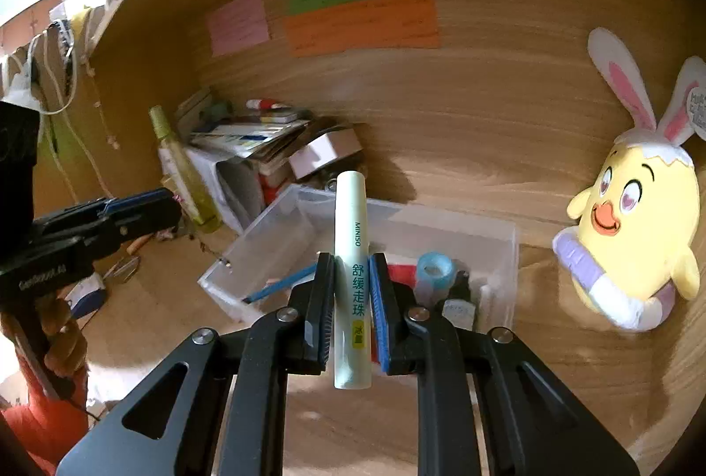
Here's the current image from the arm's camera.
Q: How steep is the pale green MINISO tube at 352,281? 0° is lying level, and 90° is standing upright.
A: 20 deg
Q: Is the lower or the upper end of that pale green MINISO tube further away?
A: The upper end
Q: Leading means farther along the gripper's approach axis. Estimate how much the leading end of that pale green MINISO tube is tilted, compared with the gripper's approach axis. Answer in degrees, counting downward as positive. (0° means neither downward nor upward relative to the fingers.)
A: -42
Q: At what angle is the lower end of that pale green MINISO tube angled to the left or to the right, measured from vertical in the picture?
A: 0 deg
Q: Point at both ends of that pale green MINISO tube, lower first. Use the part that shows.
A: 351,389 and 352,171
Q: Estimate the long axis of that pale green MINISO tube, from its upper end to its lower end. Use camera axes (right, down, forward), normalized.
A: [0.00, 0.91, -0.41]
